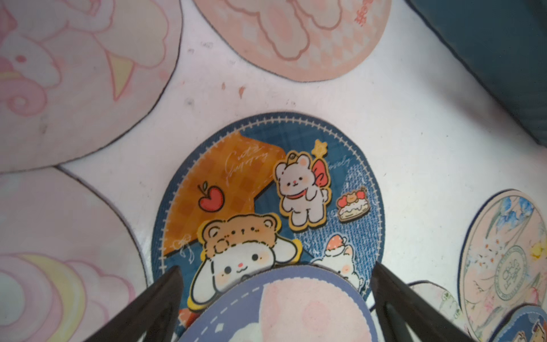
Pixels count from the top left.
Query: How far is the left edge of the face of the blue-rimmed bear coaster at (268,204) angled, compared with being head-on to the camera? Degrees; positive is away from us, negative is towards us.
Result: -16
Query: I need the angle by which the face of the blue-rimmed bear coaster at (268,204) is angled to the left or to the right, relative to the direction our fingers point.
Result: 19 deg to the right.
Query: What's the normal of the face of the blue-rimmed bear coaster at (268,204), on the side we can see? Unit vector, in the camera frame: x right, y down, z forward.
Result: x=0.29, y=0.03, z=-0.96
